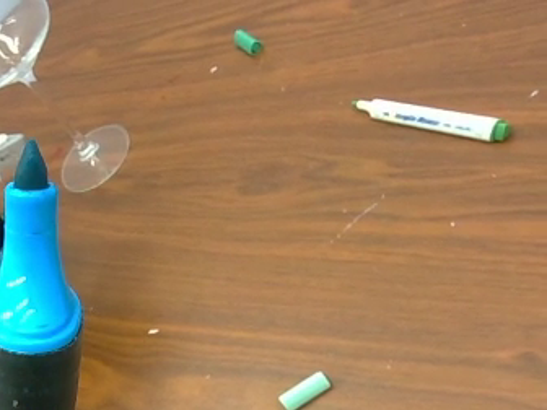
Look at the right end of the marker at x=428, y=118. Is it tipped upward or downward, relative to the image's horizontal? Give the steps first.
Ends: right x=509, y=133; left x=353, y=103
Result: Down.
